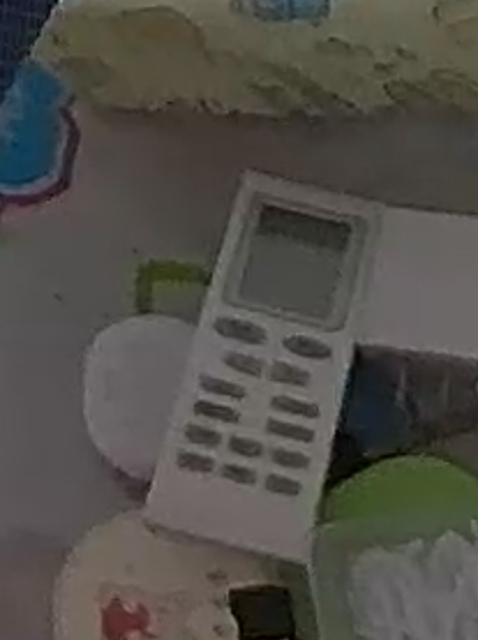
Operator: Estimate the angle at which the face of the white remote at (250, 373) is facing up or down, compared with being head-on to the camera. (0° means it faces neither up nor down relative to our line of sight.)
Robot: up by 21 degrees
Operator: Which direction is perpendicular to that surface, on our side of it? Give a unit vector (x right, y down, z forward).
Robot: (-0.06, -0.39, -0.92)
